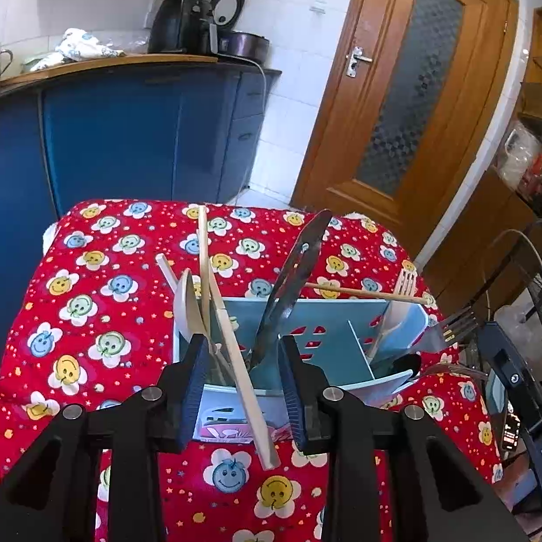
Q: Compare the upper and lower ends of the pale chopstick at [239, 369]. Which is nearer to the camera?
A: lower
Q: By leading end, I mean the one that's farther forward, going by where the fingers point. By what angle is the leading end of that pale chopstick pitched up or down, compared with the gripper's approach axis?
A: up by 28°
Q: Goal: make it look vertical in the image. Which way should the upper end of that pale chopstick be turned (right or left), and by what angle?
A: turn it right by 18°
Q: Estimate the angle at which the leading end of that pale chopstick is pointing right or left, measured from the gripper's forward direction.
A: left by 19°
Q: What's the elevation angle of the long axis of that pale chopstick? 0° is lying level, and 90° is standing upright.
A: 5°
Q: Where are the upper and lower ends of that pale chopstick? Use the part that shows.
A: [208, 268] and [274, 468]
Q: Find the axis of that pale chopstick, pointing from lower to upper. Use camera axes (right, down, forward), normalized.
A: (-0.35, -0.66, 0.67)
